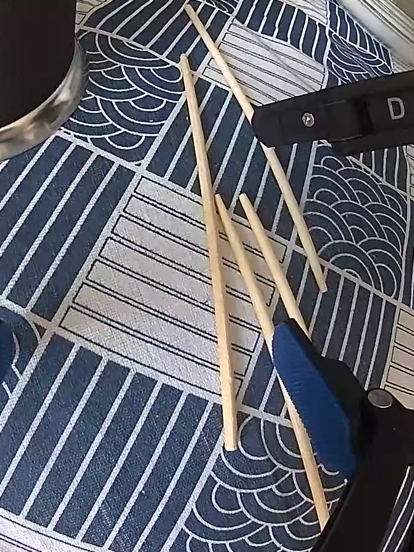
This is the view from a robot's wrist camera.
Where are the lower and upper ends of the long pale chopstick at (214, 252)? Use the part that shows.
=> (230, 450) and (183, 54)
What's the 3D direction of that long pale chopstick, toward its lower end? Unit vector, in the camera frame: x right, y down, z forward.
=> x=0.10, y=0.97, z=-0.24
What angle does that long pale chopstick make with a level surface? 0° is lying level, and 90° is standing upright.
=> 0°
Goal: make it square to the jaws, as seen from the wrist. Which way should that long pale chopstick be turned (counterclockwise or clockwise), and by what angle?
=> turn it clockwise by 3°
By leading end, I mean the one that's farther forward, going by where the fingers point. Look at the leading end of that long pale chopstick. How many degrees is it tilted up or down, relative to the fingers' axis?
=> up by 52°
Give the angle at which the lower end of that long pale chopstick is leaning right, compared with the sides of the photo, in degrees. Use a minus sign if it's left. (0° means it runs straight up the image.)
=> 7
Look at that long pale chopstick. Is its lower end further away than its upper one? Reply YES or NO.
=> NO
